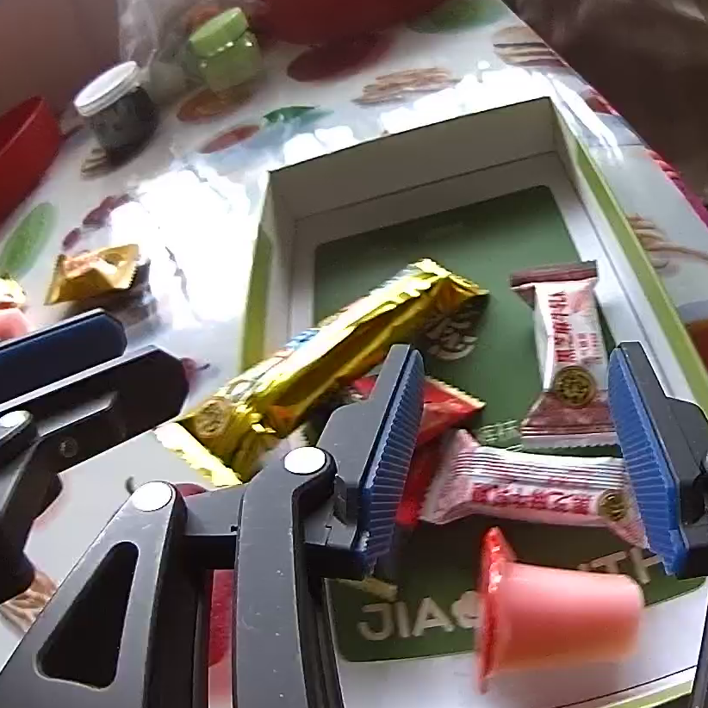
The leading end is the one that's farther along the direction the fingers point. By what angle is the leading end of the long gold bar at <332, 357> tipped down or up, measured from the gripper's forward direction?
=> Up by 11 degrees
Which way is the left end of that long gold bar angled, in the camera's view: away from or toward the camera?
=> Toward
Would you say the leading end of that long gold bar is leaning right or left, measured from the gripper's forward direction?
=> Right
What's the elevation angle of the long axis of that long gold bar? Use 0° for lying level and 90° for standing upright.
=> 20 degrees
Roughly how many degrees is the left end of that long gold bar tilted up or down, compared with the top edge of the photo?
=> Down by 36 degrees
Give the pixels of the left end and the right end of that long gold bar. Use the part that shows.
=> <201, 452> and <465, 260>
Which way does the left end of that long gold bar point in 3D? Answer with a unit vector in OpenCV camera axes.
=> x=-0.71, y=0.53, z=-0.46
